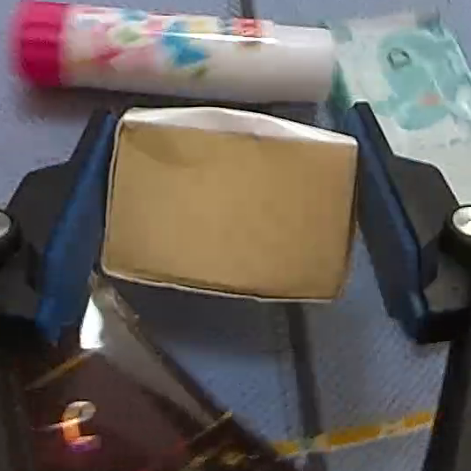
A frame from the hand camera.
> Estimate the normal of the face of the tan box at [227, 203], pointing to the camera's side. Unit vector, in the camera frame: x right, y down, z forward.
x=0.09, y=0.24, z=-0.97
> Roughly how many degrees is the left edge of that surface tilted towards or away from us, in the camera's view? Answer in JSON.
{"direction": "towards", "degrees": 5}
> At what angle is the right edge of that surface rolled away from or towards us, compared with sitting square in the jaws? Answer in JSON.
{"direction": "away", "degrees": 4}
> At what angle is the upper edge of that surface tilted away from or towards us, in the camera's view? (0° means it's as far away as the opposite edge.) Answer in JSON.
{"direction": "towards", "degrees": 10}
